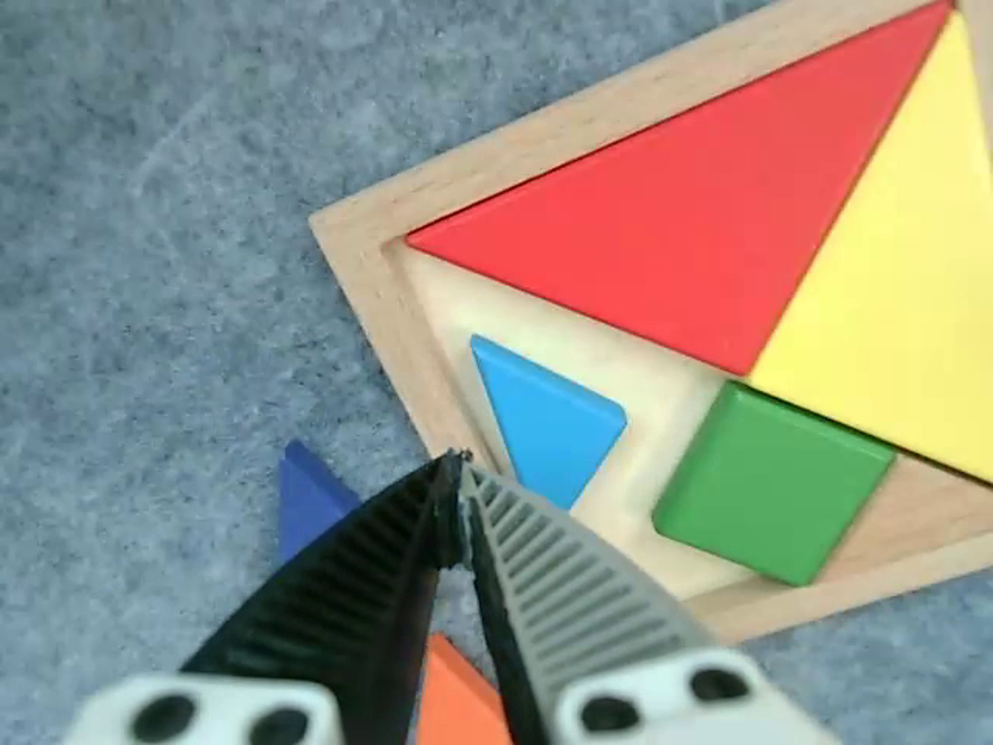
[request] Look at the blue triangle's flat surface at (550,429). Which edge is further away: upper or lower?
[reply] lower
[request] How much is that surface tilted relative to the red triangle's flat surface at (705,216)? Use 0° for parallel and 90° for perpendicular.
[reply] 2 degrees
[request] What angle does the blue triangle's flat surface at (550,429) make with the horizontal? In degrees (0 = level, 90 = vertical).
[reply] 1 degree
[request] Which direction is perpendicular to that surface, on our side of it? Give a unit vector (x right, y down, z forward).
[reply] x=-0.05, y=0.38, z=-0.92
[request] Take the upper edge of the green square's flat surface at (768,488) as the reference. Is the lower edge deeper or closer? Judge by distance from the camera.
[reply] deeper
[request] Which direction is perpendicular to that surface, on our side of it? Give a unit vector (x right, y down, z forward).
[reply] x=-0.05, y=0.36, z=-0.93
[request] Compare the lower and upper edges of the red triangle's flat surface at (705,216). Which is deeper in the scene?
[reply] lower
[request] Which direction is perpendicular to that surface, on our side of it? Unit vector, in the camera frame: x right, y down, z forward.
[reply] x=-0.04, y=0.35, z=-0.94
